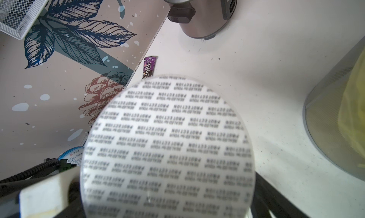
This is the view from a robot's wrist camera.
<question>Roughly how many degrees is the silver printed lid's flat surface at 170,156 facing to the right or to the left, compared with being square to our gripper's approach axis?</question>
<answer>left by 5°</answer>
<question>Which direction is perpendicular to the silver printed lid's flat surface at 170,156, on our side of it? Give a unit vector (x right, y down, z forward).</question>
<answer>x=-0.06, y=-0.19, z=-0.98</answer>
